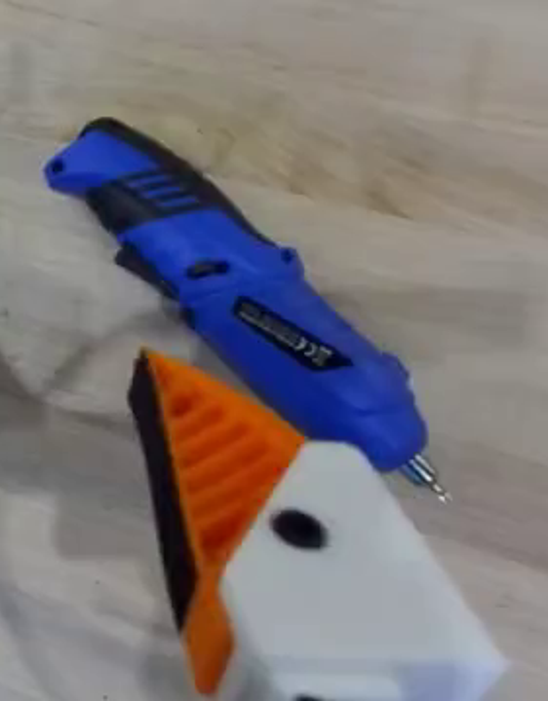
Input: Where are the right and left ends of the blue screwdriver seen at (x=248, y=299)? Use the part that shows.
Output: (x=448, y=498) and (x=78, y=130)
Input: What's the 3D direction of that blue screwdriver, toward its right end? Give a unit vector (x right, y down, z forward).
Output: [0.66, 0.74, 0.12]
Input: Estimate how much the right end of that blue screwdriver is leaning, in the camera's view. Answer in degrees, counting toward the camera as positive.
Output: -4
